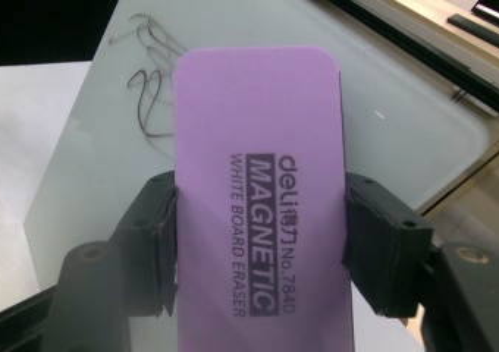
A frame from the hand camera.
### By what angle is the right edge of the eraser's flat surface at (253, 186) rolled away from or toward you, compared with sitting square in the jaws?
6° toward me.

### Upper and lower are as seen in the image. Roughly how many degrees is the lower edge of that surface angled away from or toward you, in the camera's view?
2° toward me.

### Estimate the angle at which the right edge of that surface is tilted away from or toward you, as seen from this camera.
1° toward me.

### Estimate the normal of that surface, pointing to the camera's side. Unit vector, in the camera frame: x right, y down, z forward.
x=-0.03, y=-0.07, z=-1.00

